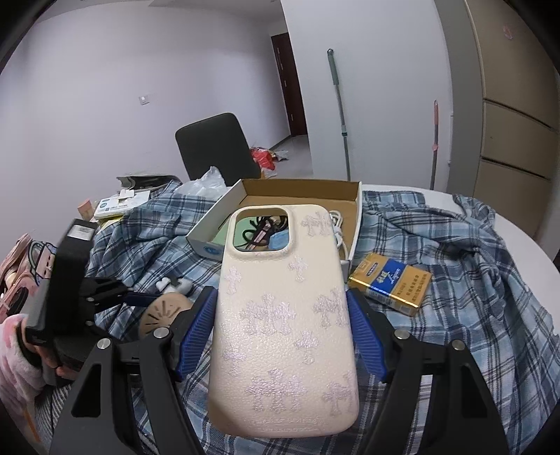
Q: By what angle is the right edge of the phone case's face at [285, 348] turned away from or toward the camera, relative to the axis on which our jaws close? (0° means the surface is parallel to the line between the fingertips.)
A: 2 degrees toward
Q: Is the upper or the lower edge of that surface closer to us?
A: lower
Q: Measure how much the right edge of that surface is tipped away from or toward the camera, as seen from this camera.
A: 0 degrees
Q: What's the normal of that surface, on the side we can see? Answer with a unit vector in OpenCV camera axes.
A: (-0.03, -0.71, -0.71)
